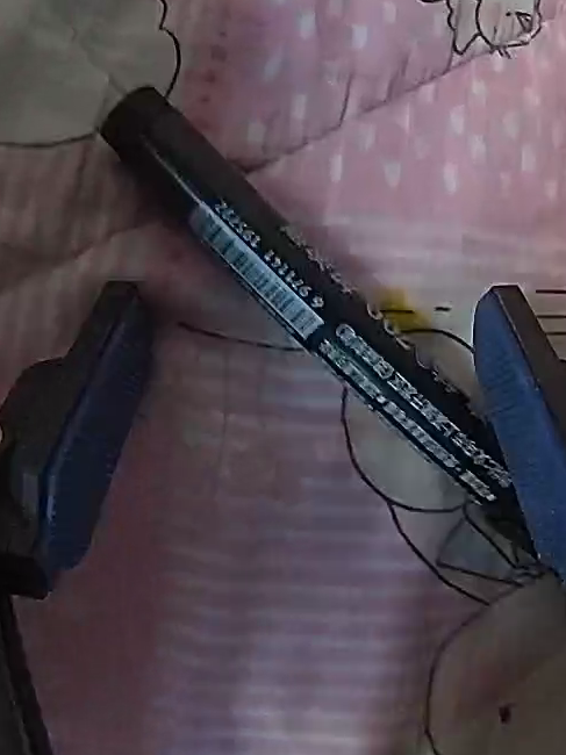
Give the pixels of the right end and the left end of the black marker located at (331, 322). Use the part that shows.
(554, 528) and (118, 103)

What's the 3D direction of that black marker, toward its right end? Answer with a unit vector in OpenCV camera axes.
(0.70, 0.71, 0.07)

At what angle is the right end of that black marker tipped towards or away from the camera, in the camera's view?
4 degrees away

